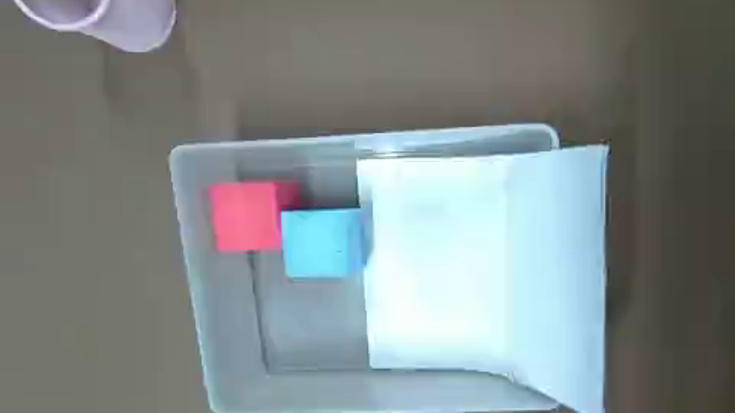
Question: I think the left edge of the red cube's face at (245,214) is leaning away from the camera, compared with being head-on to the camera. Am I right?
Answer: Yes

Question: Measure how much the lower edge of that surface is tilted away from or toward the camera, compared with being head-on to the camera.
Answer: 4° away

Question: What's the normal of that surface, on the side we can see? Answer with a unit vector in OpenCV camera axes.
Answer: [-0.20, 0.04, -0.98]

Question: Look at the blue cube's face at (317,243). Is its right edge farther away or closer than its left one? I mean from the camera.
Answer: Closer

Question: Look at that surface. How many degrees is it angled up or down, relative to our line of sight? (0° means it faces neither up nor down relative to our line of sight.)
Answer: 5° down

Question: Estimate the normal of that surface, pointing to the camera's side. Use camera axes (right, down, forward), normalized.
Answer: [-0.19, 0.02, -0.98]

